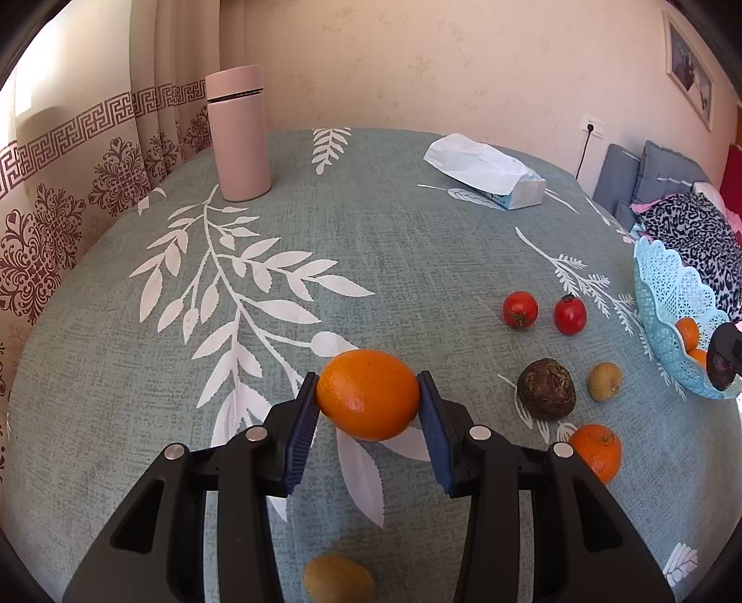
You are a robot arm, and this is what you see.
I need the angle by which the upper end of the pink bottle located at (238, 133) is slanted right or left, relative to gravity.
2 degrees left.
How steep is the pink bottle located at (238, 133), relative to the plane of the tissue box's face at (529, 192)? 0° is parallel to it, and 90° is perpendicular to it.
6 degrees.
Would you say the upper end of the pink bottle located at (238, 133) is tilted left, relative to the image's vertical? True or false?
True.
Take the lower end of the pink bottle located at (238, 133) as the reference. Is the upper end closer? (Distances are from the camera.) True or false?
True.
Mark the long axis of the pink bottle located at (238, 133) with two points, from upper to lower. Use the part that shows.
(231, 68) and (250, 199)
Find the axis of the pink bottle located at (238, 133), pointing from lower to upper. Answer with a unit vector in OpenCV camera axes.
[0.04, -0.68, -0.73]
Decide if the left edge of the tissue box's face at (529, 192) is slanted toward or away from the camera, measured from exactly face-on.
Toward the camera.
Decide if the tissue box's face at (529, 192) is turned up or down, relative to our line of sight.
Down.
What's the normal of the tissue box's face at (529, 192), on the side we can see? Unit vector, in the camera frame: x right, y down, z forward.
[0.50, 0.57, -0.65]
